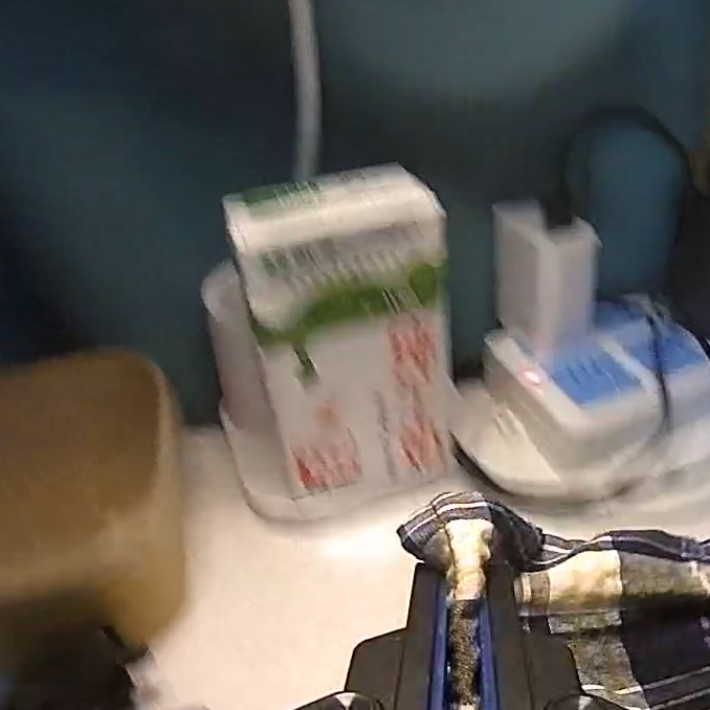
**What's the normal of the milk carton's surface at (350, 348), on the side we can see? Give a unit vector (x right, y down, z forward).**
(0.22, 0.47, -0.86)

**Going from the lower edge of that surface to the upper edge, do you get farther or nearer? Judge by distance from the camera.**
Nearer.

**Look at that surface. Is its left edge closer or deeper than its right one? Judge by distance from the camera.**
Closer.

